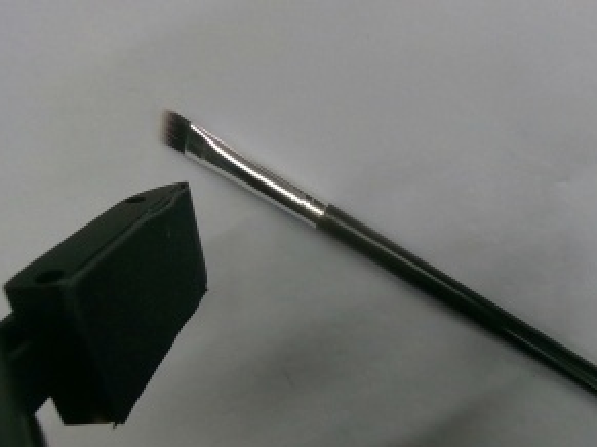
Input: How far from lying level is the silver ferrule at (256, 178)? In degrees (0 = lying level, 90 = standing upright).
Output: 0°.
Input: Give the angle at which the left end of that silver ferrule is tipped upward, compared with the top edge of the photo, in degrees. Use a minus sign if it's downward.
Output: 30
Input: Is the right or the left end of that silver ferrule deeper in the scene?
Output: Left.
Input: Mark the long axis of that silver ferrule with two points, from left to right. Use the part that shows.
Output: (184, 136) and (321, 216)
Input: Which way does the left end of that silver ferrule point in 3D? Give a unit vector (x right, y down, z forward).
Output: [-0.86, -0.50, 0.13]
